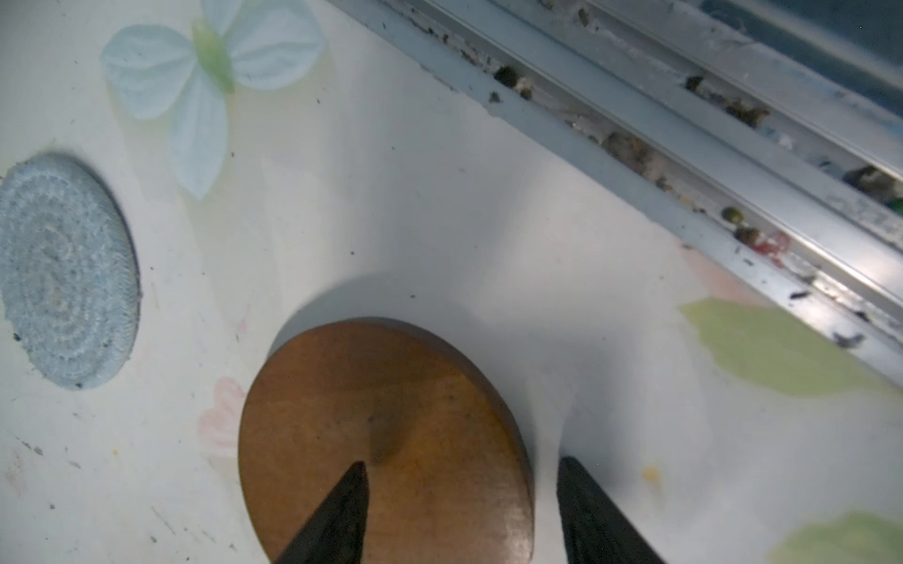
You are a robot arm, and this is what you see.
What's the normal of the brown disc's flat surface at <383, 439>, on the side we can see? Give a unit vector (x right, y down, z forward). x=-0.30, y=0.08, z=-0.95
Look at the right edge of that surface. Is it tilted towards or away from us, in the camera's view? towards us
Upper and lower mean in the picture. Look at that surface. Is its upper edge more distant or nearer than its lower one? nearer
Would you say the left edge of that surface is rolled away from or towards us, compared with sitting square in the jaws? away from us
